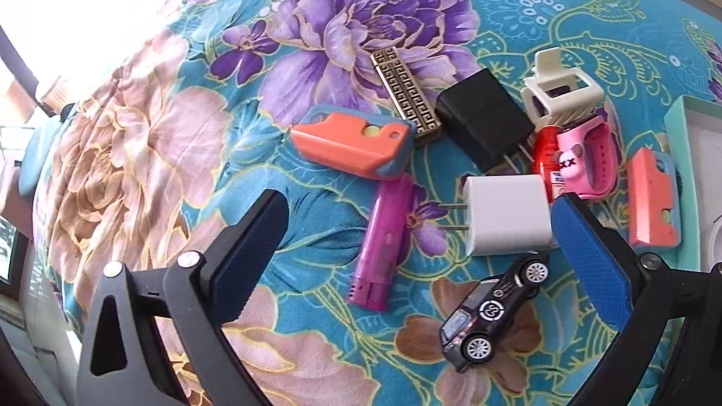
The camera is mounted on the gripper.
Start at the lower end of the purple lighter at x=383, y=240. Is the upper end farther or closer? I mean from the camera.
Farther

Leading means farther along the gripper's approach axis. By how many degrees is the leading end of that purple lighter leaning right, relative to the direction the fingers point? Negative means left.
14

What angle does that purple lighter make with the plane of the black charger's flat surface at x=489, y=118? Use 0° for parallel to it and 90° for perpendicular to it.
12°

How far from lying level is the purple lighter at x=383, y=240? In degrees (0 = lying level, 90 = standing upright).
6°

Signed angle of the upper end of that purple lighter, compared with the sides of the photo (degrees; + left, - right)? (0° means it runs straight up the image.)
-16

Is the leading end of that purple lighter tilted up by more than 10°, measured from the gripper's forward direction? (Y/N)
Y

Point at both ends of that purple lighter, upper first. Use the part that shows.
x=402, y=172 and x=364, y=307

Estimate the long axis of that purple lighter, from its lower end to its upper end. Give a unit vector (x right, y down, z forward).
x=0.30, y=-0.89, z=0.35

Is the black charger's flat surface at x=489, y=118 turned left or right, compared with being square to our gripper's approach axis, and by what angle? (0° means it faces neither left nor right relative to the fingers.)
Right by 3°

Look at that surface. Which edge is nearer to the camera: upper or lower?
Lower

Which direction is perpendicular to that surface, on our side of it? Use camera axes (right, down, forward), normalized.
x=-0.12, y=-0.20, z=-0.97

